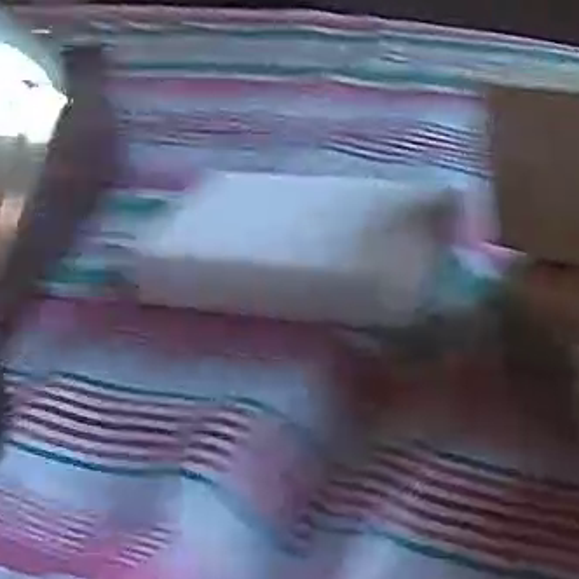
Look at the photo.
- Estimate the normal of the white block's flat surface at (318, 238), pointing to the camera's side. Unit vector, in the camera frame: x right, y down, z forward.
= (-0.17, -0.83, -0.54)
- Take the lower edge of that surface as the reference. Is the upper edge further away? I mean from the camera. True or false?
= True.
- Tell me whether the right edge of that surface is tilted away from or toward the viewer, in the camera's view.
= Toward the viewer.
